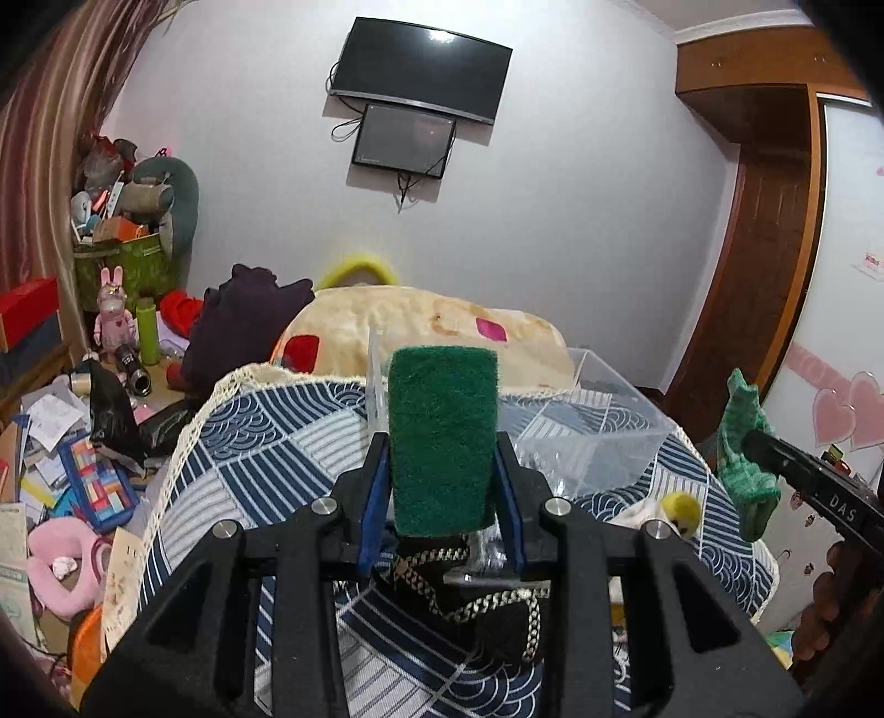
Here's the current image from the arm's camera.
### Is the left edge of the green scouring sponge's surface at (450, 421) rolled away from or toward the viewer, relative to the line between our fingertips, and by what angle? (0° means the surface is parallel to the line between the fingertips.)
3 deg toward the viewer.

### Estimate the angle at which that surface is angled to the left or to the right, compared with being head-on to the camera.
5 deg to the right.

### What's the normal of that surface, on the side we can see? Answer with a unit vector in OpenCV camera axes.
[0.07, -0.12, -0.99]

